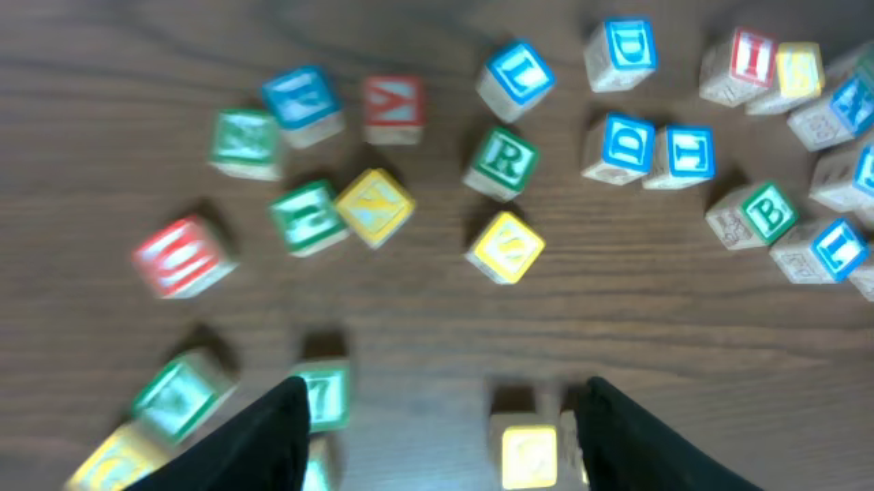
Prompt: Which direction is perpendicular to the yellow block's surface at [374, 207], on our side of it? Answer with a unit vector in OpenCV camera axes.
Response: [0.14, -0.07, -0.99]

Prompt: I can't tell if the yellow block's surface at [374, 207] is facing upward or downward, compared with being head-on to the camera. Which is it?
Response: Up

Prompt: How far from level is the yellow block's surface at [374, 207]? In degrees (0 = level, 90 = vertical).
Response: 2 deg

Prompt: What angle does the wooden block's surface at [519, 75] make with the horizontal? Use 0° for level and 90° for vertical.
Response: 2 deg

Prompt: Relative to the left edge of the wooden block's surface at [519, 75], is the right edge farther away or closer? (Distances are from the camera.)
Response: Farther away

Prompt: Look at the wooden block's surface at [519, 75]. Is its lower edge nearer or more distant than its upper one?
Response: Nearer

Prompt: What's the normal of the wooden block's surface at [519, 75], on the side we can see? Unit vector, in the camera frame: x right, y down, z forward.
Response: [0.10, -0.09, -0.99]

